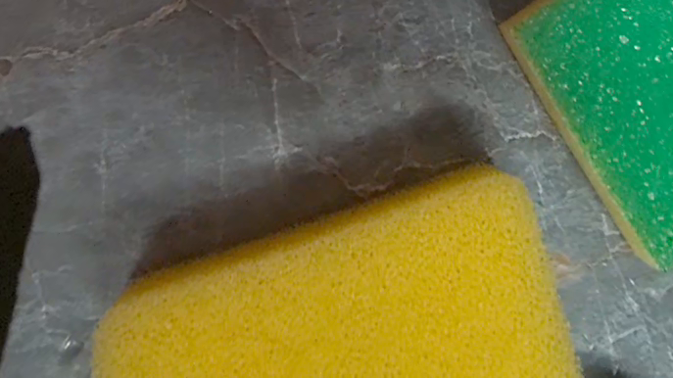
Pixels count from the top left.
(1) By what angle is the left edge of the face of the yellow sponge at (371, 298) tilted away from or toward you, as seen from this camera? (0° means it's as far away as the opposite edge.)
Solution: Toward by 6 degrees
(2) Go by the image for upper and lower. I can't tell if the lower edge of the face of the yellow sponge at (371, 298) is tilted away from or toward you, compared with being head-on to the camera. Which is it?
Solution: Away
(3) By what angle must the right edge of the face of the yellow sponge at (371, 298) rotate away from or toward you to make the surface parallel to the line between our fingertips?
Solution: Turn it toward me by 4 degrees
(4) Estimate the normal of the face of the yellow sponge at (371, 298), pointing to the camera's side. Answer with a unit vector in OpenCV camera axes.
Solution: [0.05, 0.11, -0.99]
